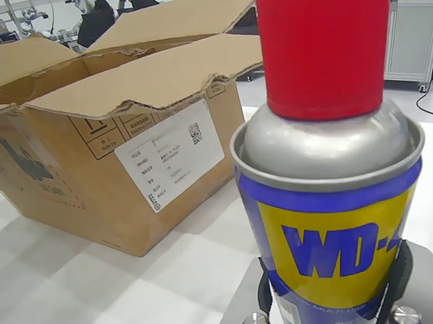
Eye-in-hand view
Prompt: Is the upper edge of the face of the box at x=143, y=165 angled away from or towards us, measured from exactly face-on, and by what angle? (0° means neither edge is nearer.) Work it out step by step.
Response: Normal (right, down, forward): [0.71, 0.12, -0.69]
Result: 8° towards.

